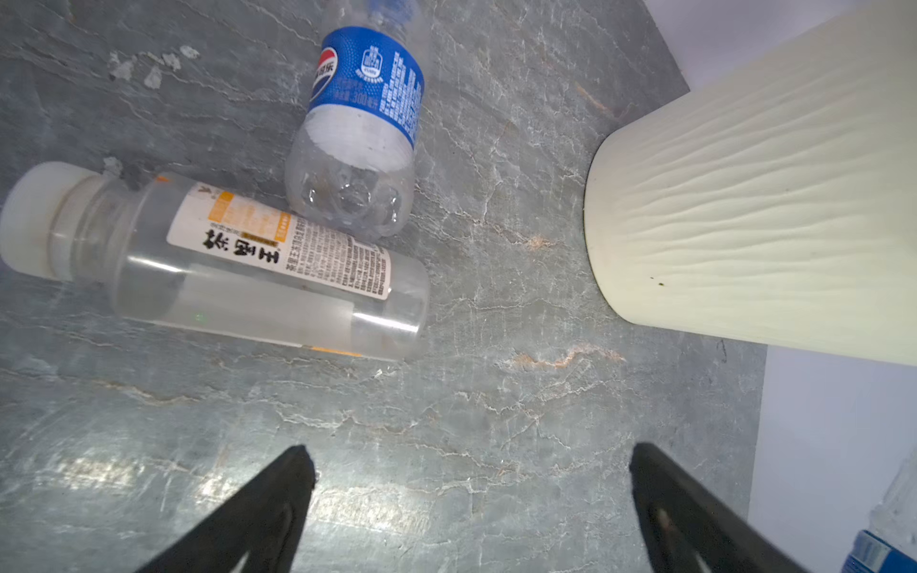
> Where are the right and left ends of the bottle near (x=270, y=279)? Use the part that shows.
(x=424, y=320) and (x=3, y=206)
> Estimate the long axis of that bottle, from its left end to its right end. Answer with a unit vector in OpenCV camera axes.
[0.83, 0.27, 0.49]
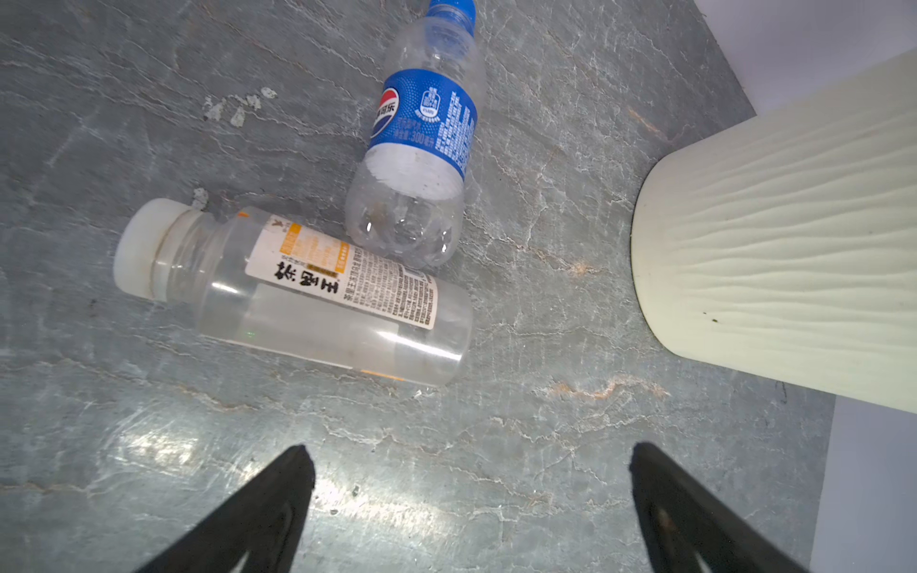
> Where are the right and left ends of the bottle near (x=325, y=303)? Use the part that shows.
(x=468, y=347) and (x=120, y=239)
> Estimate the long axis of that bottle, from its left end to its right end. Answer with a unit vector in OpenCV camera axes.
[0.86, 0.32, 0.40]
